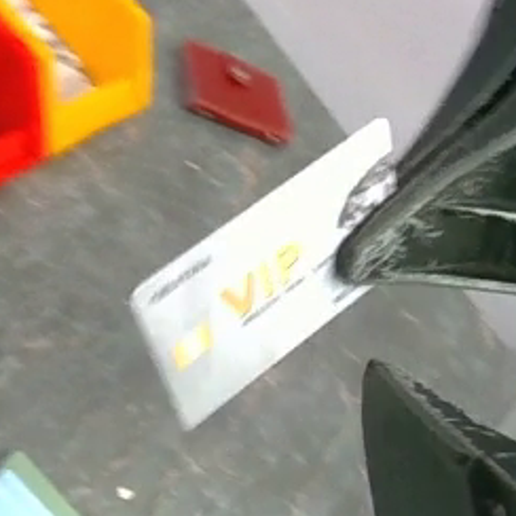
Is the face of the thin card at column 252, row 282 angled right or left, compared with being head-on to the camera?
right
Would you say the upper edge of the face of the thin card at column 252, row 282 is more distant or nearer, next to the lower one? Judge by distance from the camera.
nearer
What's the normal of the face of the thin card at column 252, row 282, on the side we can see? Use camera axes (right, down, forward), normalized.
x=0.64, y=0.39, z=-0.67
